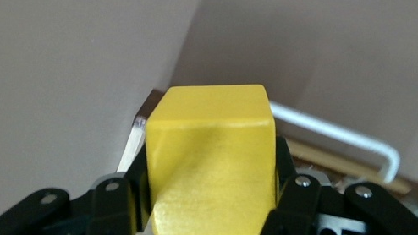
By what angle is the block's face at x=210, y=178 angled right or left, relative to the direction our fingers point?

1° left

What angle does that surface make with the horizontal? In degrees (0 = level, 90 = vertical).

5°

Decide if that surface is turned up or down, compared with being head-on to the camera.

Down

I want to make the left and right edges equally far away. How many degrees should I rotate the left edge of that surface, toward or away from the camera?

Turn it 6° toward the camera

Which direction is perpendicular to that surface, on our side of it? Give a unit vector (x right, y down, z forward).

[-0.09, 0.35, -0.93]

